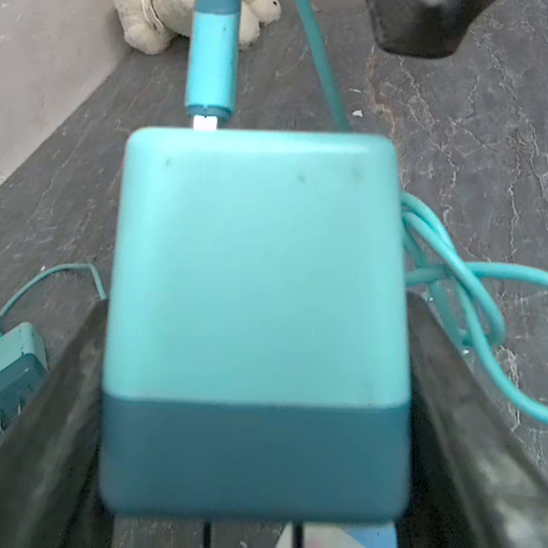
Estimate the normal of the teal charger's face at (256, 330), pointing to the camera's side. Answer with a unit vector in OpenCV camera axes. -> (-0.01, 0.14, -0.99)
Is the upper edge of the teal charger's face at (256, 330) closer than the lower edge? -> Yes.
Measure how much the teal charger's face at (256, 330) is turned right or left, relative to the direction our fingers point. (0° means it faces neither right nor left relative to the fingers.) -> 3° left.
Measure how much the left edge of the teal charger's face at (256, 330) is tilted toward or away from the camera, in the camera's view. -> 2° away.
